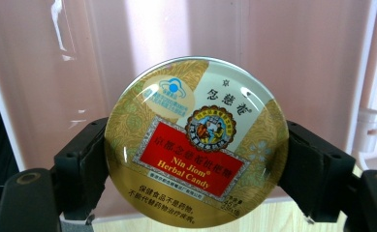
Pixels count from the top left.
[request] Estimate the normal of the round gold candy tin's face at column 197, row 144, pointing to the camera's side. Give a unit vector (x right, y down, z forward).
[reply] (0.05, 0.27, -0.96)
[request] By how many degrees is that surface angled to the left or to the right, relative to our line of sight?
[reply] right by 5 degrees
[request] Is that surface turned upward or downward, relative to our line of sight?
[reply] down
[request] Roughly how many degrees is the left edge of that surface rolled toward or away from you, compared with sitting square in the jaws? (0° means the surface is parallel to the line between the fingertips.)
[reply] away by 2 degrees
